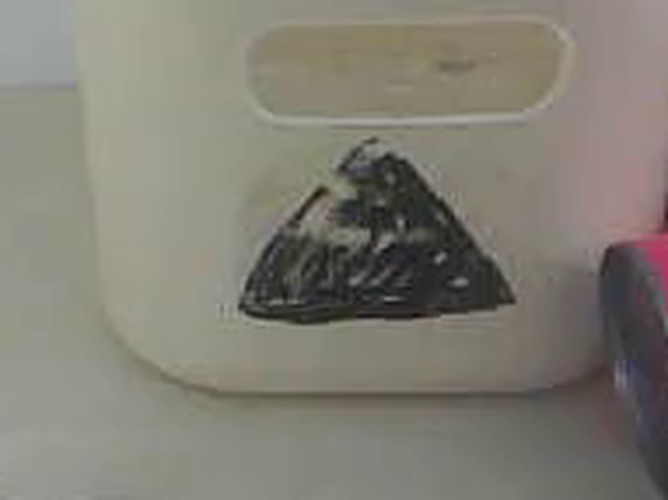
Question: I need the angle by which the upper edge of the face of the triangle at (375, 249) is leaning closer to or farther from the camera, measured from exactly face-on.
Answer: closer by 35°

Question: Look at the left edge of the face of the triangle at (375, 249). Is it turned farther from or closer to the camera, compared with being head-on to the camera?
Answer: closer

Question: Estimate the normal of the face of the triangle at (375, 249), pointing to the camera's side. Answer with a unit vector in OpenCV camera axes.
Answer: [0.11, 0.57, -0.81]

